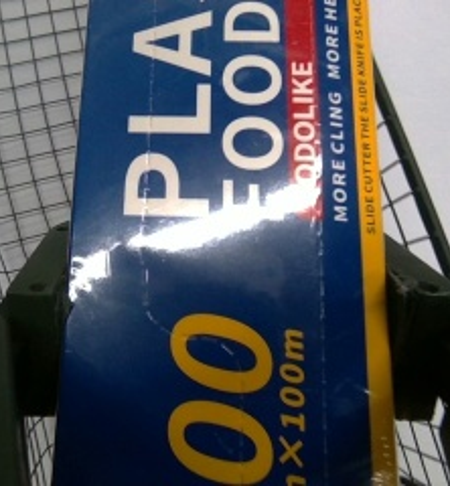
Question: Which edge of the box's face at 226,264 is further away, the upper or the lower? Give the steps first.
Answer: Normal (right, down, forward): x=0.07, y=-0.21, z=-0.97
Result: Upper

